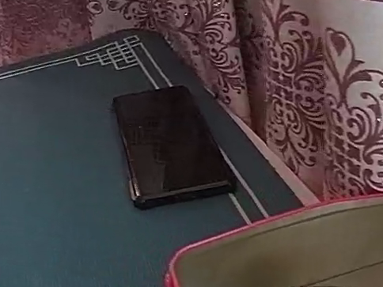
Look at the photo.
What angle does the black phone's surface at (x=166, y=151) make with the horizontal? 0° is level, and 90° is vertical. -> 1 degree
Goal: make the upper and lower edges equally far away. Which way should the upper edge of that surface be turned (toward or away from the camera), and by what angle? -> Turn it 55 degrees toward the camera
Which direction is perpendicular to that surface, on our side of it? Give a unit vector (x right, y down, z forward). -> x=-0.05, y=-0.83, z=-0.56
